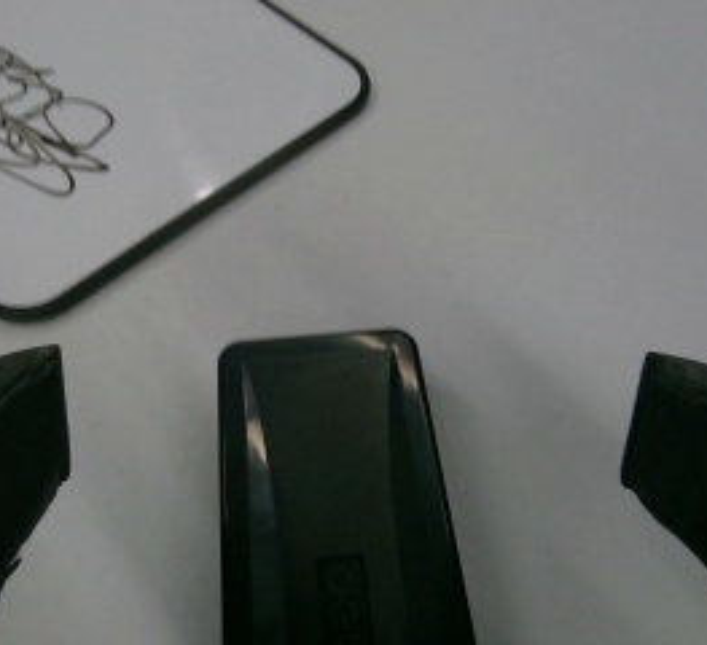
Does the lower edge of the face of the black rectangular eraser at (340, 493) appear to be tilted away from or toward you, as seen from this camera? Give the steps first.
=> Normal (right, down, forward): x=0.05, y=-0.48, z=-0.88
Result: toward
